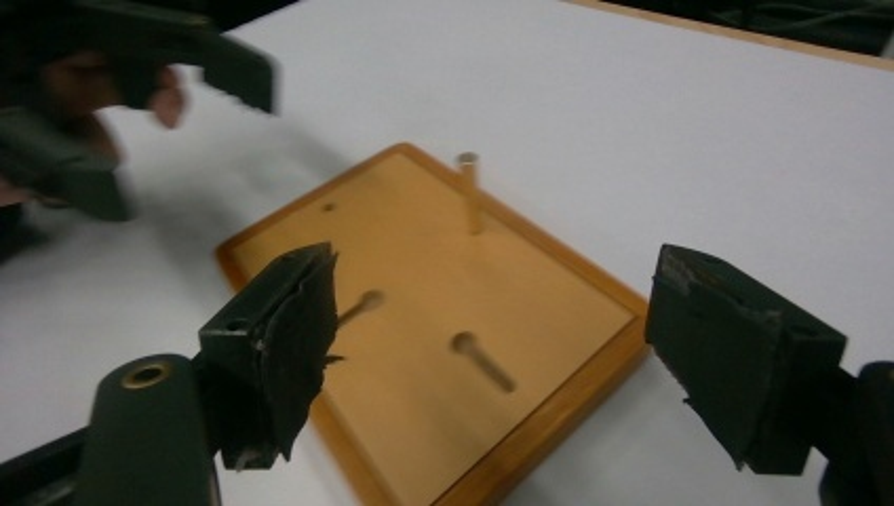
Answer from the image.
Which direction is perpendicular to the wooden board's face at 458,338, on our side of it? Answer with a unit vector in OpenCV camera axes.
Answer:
(-0.14, -0.67, -0.73)
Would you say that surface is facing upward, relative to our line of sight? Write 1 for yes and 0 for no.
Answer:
1
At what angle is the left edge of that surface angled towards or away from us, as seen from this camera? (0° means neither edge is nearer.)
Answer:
8 deg away
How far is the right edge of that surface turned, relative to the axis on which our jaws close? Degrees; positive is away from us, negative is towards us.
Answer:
-9
